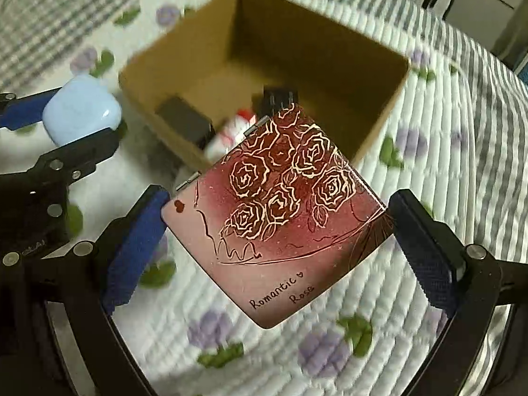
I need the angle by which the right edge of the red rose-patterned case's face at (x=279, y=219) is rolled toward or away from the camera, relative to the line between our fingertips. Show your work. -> Normal (right, down, forward): (-0.04, 0.01, -1.00)
Line between the fingertips: (1.00, 0.01, -0.05)
Result: 1 degree away
